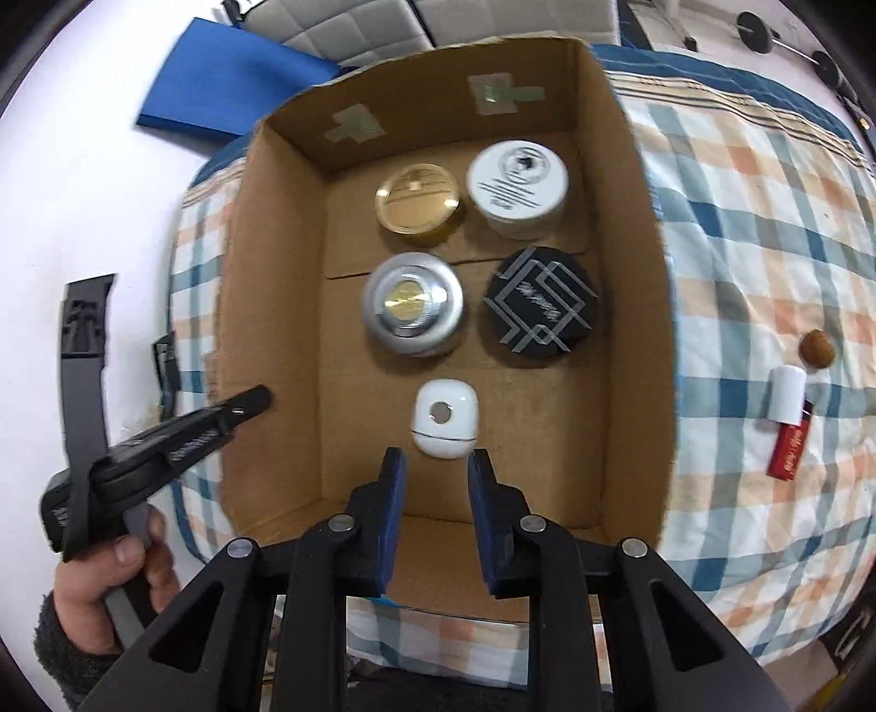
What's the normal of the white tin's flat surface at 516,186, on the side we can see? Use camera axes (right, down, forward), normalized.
[-0.35, -0.05, -0.94]
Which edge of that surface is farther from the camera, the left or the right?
The left edge.
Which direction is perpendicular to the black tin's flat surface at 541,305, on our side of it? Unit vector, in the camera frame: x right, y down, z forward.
[-0.40, 0.02, -0.92]
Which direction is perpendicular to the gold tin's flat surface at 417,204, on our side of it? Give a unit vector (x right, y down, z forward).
[-0.31, -0.02, -0.95]
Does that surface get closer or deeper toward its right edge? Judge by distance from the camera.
Closer.
